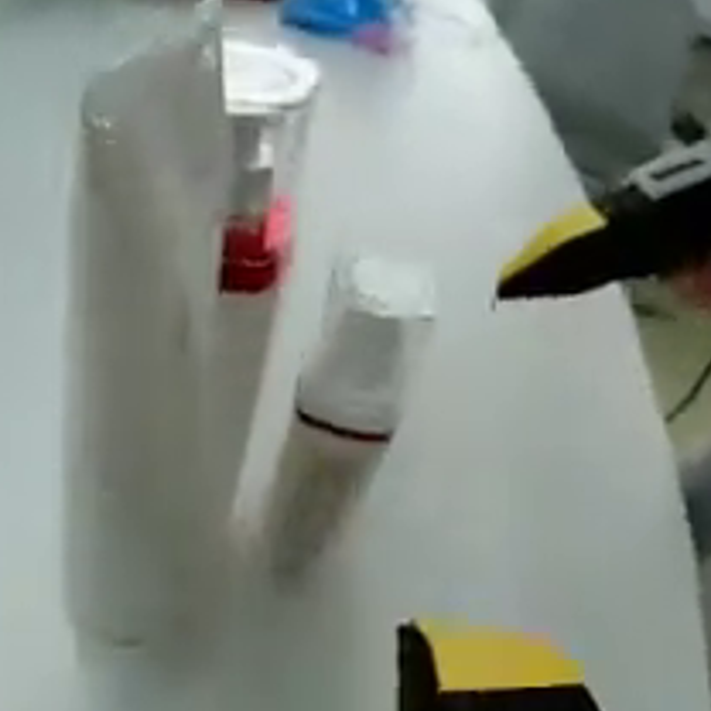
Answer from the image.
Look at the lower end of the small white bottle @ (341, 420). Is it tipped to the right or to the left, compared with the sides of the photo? to the left
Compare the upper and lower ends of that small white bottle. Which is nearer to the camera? the upper end
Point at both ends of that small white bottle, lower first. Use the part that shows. (281, 578) and (392, 259)
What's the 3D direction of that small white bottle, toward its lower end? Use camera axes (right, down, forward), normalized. x=-0.26, y=0.80, z=0.55
